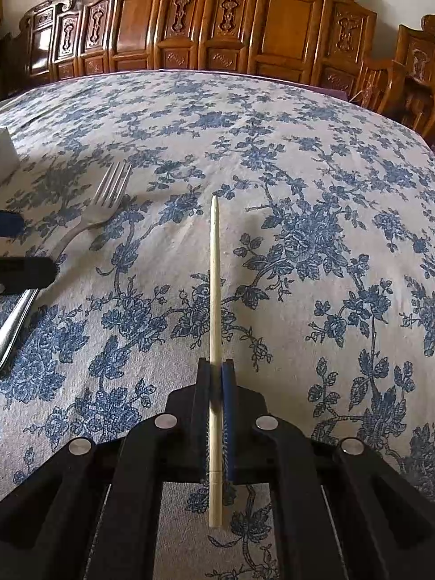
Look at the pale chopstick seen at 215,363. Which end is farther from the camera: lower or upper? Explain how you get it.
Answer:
Ends: upper 214,196; lower 217,527
Axis, lower to upper (right, down, forward): [-0.01, -0.84, 0.55]
Result: upper
